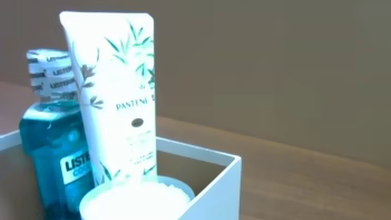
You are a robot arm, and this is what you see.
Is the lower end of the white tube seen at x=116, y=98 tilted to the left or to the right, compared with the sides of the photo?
to the right

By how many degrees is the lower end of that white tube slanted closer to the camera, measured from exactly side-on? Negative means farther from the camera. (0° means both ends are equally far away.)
-13

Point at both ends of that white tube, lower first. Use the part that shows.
x=128, y=180 and x=103, y=9

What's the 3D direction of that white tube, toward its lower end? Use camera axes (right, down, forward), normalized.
[0.03, 0.97, 0.25]

